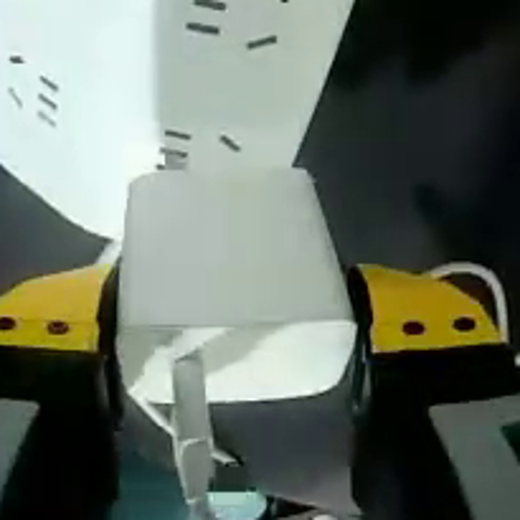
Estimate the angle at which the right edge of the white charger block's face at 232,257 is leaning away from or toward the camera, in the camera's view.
2° toward the camera

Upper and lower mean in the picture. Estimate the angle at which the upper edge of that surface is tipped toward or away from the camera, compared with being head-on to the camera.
42° away from the camera

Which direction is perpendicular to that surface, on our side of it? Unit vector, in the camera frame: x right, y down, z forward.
[0.00, -0.66, -0.75]

